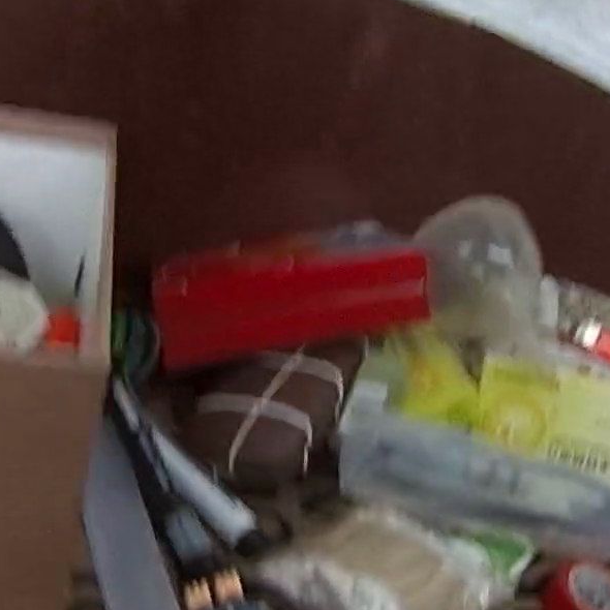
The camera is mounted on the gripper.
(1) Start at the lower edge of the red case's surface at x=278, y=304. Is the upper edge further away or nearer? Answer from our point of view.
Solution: nearer
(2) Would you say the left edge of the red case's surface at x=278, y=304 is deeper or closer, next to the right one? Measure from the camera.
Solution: closer
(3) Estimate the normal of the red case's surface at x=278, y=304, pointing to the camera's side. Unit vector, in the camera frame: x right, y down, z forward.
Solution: (0.20, 0.23, -0.95)
